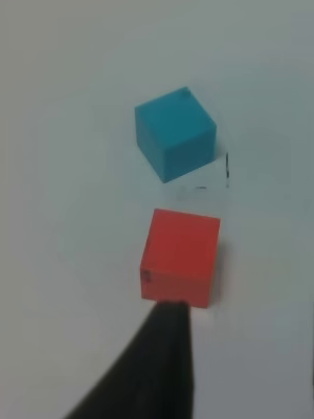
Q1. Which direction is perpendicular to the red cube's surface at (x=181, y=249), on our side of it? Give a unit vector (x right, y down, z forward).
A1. (-0.02, -0.53, -0.85)

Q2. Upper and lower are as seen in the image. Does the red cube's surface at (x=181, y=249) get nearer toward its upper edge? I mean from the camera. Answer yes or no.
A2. no

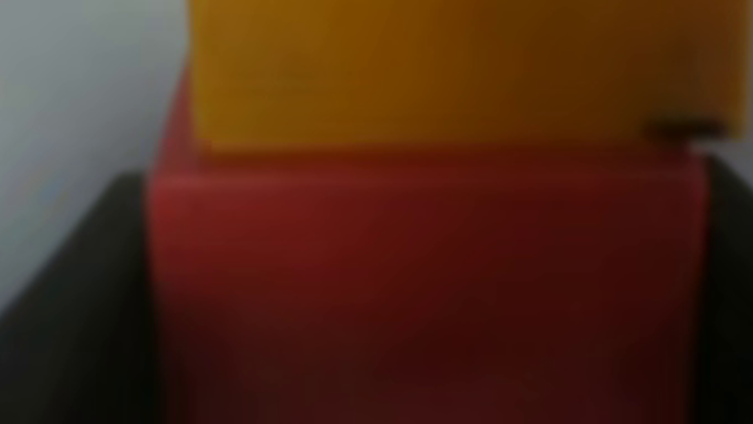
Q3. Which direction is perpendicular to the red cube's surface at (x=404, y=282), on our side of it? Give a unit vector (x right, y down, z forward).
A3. (0.02, 0.55, -0.84)

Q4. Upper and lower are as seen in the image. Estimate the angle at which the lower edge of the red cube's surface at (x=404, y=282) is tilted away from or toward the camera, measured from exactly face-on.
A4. 36 deg away from the camera

